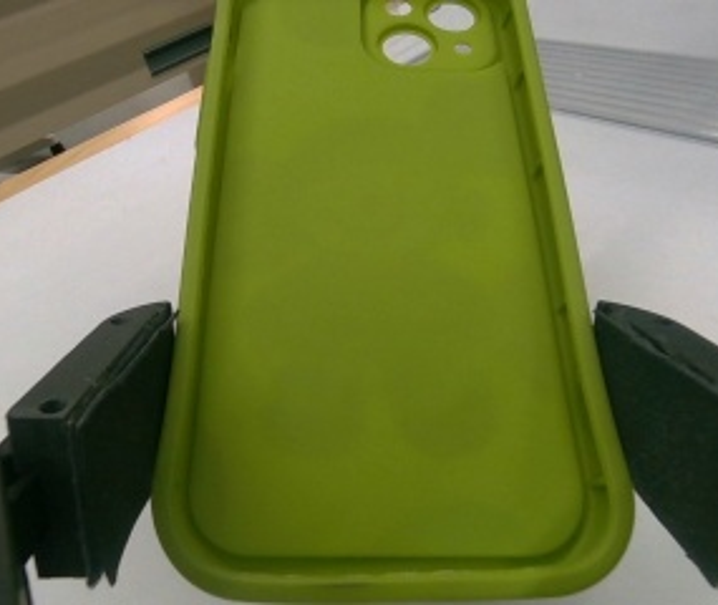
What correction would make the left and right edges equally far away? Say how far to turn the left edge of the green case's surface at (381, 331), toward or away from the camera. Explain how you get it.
Normal (right, down, forward): (0.07, -0.39, -0.92)
Result: Turn it away from the camera by 6°.
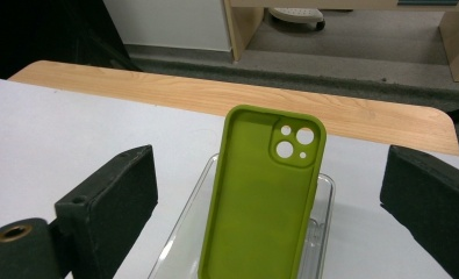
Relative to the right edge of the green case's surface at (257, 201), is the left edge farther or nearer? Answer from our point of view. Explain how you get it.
Normal (right, down, forward): (-0.31, -0.03, -0.95)
Result: Farther.
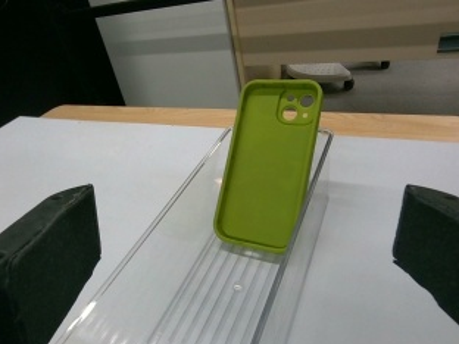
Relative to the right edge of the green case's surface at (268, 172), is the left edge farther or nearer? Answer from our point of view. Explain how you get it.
Normal (right, down, forward): (-0.35, -0.23, -0.91)
Result: Farther.
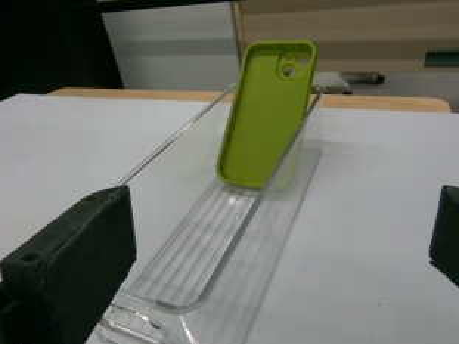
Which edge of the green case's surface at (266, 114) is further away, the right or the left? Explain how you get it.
Normal (right, down, forward): (-0.35, -0.28, -0.89)
Result: Left.
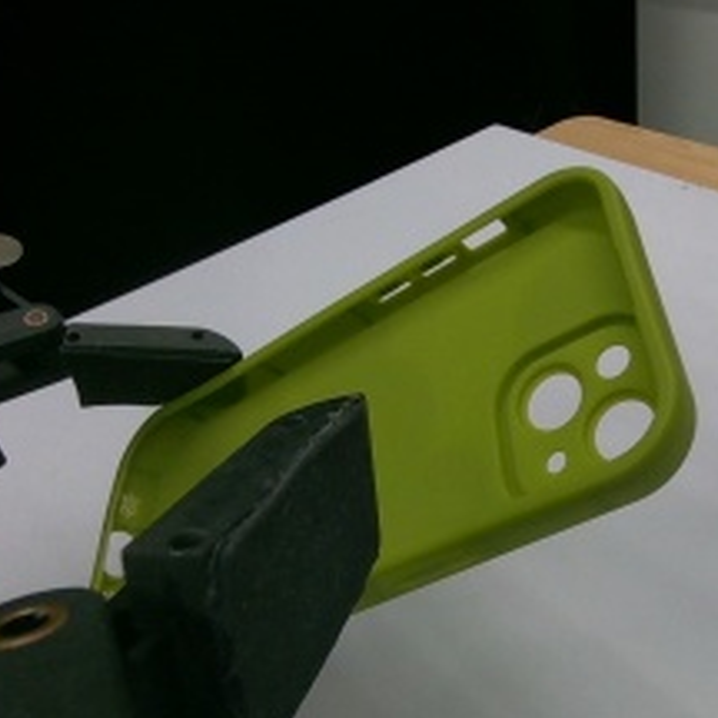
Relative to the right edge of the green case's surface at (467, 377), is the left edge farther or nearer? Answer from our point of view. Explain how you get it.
Normal (right, down, forward): (-0.69, -0.44, -0.57)
Result: Farther.
